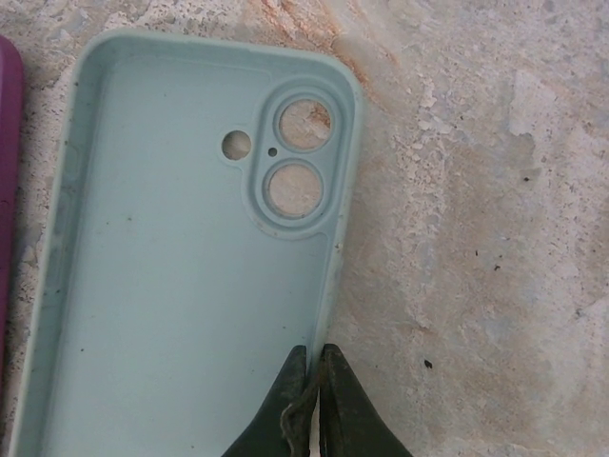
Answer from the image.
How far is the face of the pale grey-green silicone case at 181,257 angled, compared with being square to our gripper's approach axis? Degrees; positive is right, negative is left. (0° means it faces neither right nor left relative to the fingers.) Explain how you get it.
Normal (right, down, forward): (-0.08, -0.02, -1.00)
Fingers: (0.02, -0.44, 0.90)
Result: -3
